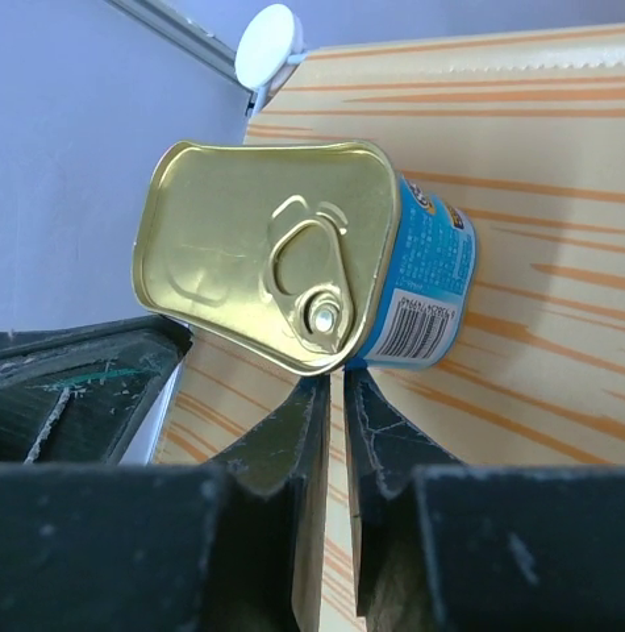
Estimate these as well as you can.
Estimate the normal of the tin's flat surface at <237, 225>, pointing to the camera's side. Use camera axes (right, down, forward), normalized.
[-0.65, -0.12, -0.75]
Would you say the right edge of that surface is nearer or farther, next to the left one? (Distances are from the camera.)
nearer
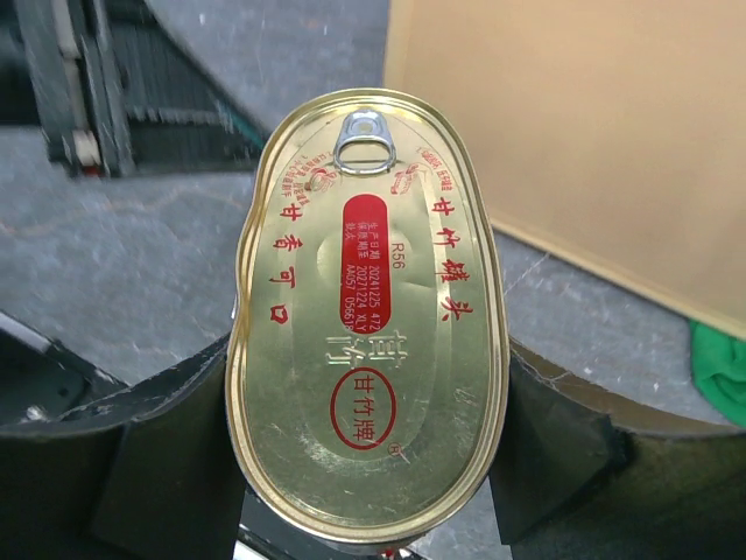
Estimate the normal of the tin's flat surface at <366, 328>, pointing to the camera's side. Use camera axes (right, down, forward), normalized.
[0.01, -0.49, -0.87]
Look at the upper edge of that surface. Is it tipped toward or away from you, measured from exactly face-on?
away
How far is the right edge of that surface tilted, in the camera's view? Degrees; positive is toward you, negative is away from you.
0
